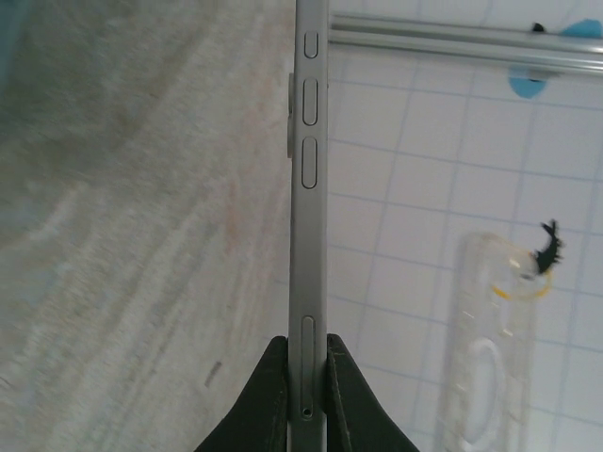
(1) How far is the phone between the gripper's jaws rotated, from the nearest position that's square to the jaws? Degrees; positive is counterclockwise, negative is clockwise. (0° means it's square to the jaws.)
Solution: -1
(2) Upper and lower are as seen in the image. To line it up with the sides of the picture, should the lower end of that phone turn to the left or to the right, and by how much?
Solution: turn it right by 1°
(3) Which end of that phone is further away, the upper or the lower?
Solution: upper
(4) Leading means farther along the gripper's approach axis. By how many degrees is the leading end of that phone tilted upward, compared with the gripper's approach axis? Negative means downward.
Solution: 57
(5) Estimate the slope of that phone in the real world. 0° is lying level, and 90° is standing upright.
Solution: 12°
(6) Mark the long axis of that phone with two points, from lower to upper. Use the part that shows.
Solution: 306,451 and 310,0
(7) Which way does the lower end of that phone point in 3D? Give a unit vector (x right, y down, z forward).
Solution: [-0.01, 0.99, -0.10]
